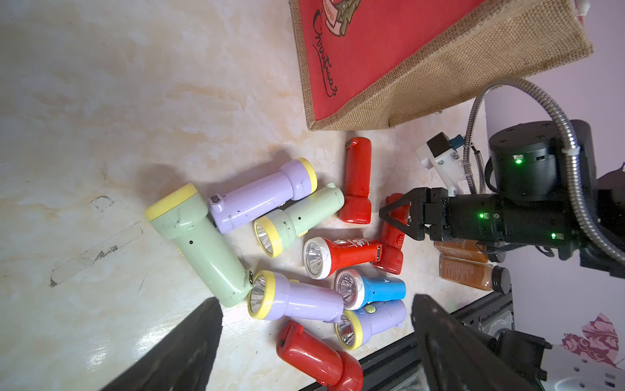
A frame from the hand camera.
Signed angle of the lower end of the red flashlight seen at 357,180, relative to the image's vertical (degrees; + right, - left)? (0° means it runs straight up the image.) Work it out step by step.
Ends: lower 356,223; upper 358,137
Result: -1
